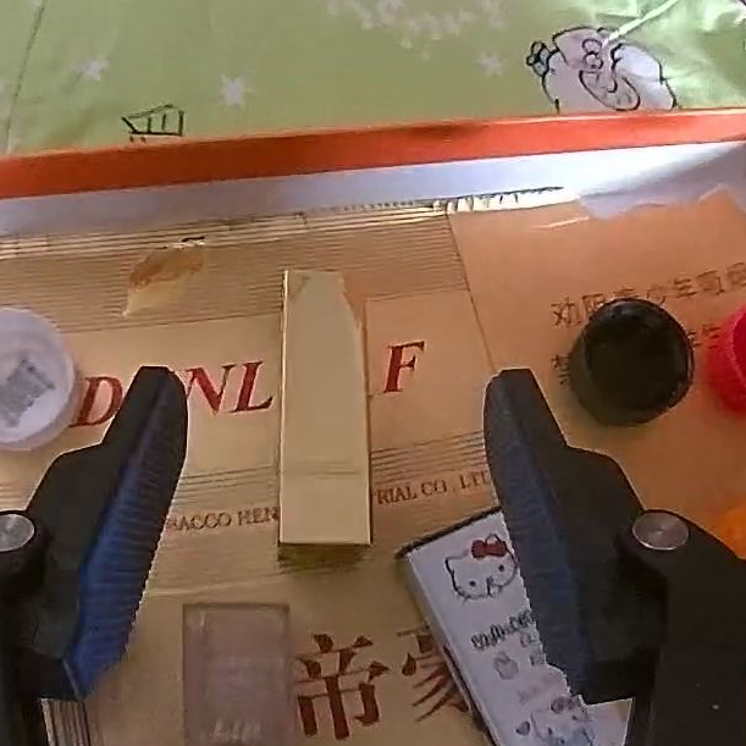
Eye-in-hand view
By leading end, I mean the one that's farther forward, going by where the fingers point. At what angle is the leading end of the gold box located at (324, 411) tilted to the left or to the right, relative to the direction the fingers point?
0°
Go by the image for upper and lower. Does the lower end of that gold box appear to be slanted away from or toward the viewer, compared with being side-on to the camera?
Toward the viewer
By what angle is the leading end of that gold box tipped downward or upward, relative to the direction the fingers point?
32° upward
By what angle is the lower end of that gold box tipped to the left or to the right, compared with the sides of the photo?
0°
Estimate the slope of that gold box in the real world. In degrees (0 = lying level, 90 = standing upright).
6°
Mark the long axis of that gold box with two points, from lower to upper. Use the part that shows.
(323, 550) and (325, 271)
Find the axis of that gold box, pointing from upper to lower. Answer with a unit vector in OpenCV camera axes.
x=0.03, y=0.88, z=-0.47
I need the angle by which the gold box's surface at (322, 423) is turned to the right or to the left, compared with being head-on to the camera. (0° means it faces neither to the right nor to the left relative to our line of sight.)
2° to the right
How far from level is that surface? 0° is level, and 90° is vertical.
6°
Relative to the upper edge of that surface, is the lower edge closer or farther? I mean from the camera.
Closer
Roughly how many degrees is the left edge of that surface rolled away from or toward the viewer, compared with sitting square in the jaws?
2° toward the viewer
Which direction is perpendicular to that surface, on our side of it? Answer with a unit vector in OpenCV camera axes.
x=0.08, y=-0.47, z=-0.88
